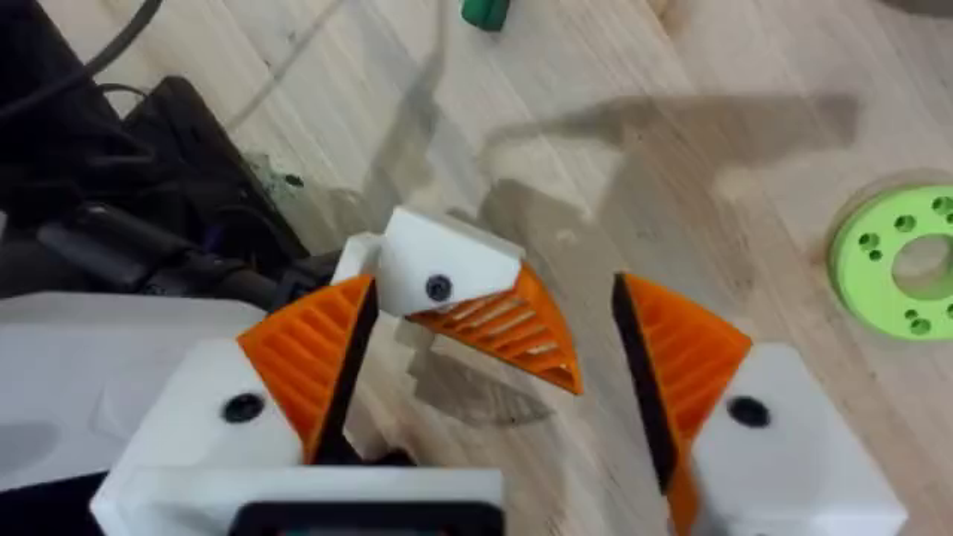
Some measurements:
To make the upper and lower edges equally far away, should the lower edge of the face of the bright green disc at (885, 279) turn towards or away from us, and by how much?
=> Turn it 16 degrees towards us.
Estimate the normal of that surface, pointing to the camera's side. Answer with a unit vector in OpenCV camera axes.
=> (-0.27, 0.24, -0.93)
